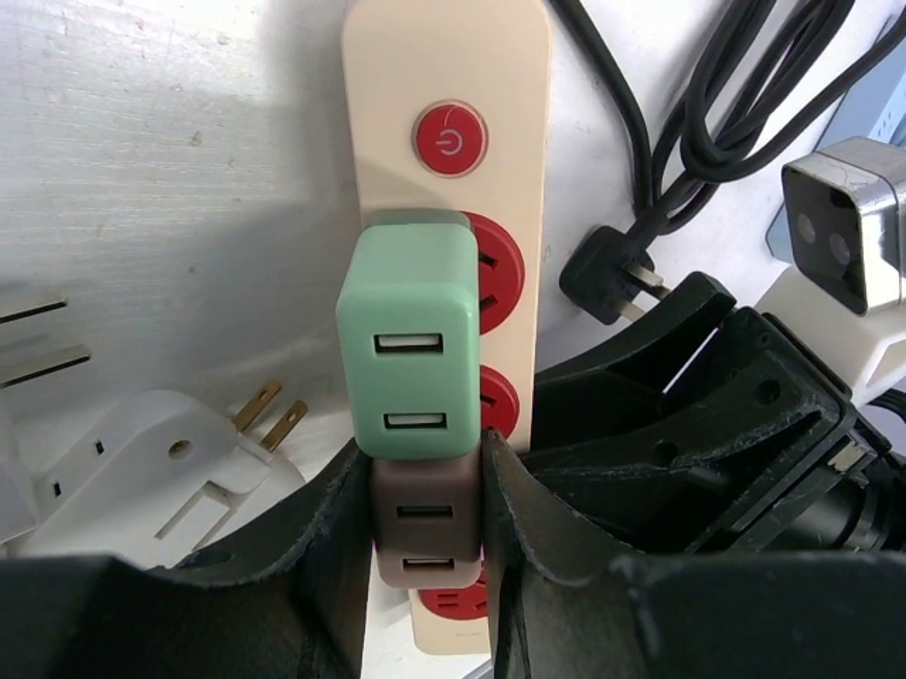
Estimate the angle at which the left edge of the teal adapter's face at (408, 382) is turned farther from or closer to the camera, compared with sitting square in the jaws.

closer by 3°

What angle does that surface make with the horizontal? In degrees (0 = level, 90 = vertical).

37°

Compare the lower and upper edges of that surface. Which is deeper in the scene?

lower

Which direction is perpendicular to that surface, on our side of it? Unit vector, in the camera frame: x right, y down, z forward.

(0.04, 0.52, -0.86)

